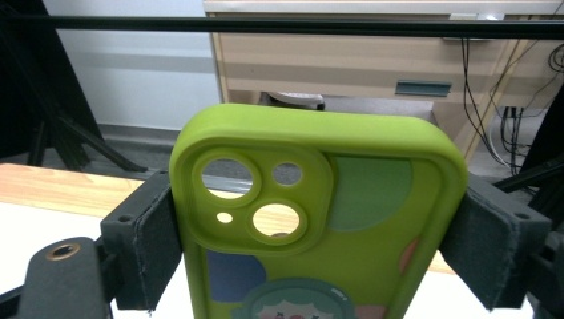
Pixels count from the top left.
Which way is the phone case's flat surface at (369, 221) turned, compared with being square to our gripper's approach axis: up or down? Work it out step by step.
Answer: Normal (right, down, forward): x=-0.02, y=0.45, z=-0.89
Fingers: x=-0.01, y=-0.31, z=0.95
Result: down
